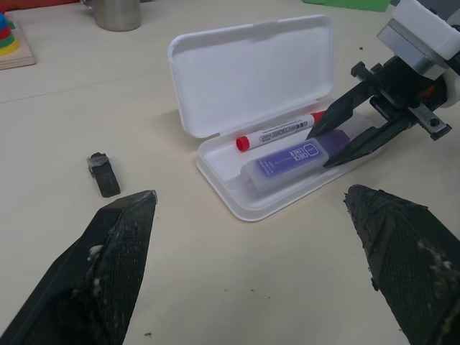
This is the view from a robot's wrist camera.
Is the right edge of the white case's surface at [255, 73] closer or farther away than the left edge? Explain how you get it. Normal (right, down, forward): x=0.55, y=0.28, z=-0.79
Result: farther away
